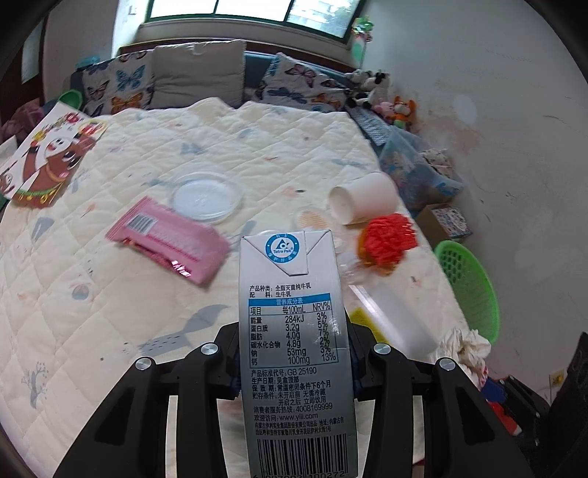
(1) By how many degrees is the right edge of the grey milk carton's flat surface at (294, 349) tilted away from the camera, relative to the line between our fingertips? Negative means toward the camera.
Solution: -2
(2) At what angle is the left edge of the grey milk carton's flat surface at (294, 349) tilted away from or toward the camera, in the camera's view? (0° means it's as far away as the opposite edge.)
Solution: 1° away
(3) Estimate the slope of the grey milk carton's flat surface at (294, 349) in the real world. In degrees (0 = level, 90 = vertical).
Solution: 20°
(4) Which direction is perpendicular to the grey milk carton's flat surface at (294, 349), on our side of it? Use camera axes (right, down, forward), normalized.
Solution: x=-0.02, y=-0.46, z=-0.89
